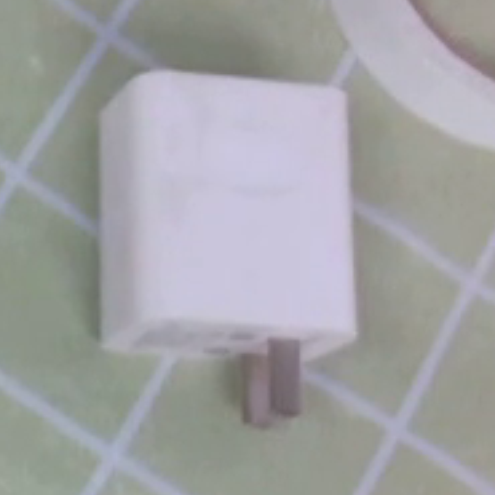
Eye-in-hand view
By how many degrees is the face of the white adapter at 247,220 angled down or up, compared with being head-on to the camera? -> 19° up
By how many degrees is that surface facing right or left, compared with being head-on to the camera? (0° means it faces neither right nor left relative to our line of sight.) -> 27° right
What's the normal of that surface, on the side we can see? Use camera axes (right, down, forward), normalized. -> x=0.43, y=-0.27, z=-0.86
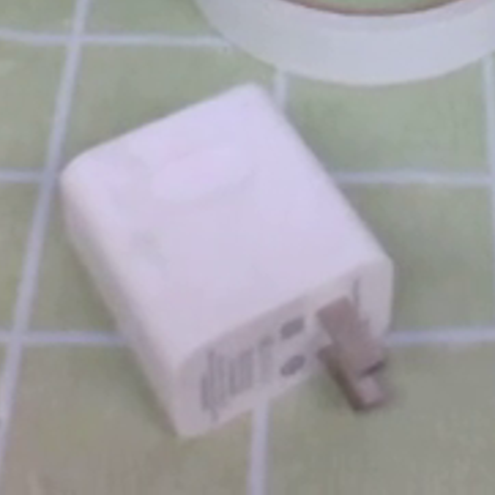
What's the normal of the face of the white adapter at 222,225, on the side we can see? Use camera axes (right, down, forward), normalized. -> x=-0.01, y=-0.58, z=-0.81
